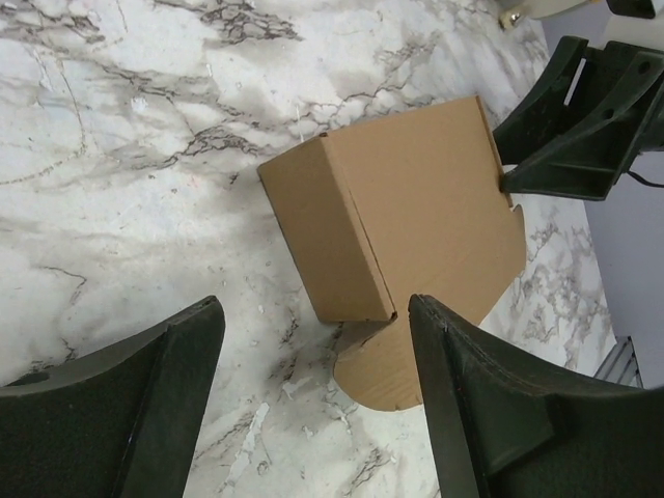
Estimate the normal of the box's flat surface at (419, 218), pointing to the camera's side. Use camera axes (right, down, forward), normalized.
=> (0.69, -0.15, -0.70)
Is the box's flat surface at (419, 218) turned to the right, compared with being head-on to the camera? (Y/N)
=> Y
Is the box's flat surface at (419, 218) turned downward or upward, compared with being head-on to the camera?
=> up
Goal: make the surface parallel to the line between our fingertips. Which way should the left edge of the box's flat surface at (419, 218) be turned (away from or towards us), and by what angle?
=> turn it away from us by 44°
